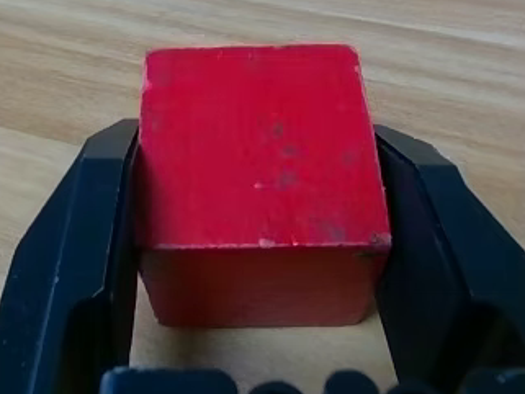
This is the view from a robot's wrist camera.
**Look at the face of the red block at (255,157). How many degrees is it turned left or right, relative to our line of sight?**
right by 3 deg

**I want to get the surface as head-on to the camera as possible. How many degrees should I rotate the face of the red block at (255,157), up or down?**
turn it down by 30 deg

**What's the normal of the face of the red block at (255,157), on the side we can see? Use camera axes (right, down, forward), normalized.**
x=0.05, y=-0.44, z=-0.90

